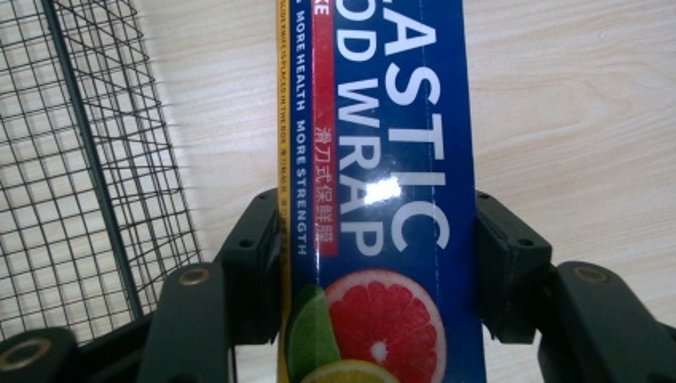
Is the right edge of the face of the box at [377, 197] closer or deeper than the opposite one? deeper
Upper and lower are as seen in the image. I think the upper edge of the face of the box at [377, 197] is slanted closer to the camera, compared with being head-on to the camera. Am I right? no
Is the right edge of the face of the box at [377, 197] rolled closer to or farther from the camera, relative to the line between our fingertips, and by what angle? 6 deg farther
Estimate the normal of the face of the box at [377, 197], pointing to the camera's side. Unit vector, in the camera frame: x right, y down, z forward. [0.11, -0.17, -0.98]
